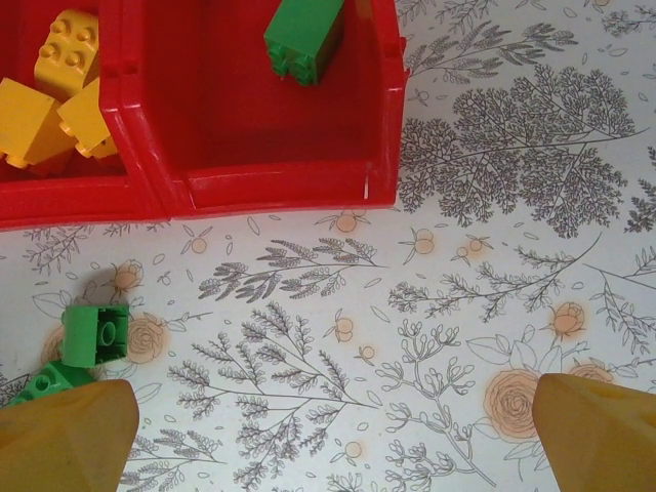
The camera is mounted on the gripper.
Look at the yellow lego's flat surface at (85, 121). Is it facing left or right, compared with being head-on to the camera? Left.
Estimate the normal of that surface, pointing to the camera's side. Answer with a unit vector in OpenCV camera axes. (-0.08, -0.07, -0.99)
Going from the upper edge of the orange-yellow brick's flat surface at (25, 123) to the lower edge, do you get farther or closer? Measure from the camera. Closer.
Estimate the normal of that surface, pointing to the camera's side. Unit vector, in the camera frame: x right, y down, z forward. (-0.01, -0.10, -0.99)
